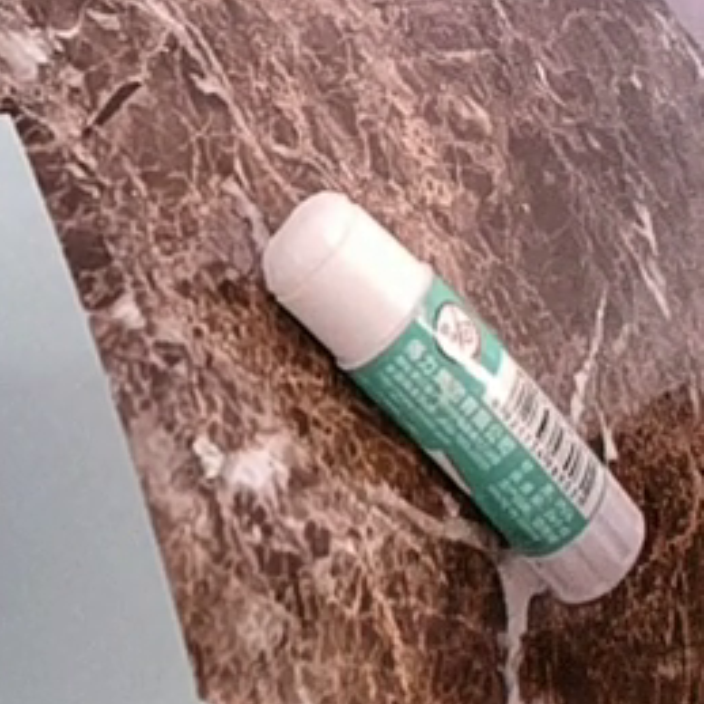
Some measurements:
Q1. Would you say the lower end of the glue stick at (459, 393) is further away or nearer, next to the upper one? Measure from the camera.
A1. Further away.

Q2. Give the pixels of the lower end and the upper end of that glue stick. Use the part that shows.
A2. (616, 583) and (287, 220)

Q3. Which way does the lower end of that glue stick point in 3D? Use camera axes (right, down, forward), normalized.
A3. (0.70, 0.65, 0.29)

